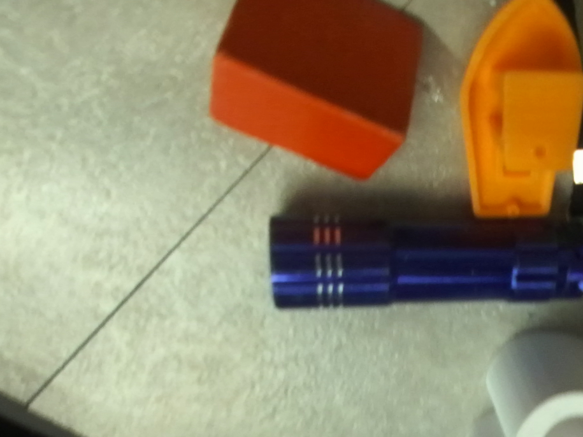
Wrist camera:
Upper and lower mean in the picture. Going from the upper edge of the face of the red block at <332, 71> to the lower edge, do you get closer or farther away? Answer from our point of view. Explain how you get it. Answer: Normal (right, down, forward): [0.25, -0.59, -0.77]
Result: closer
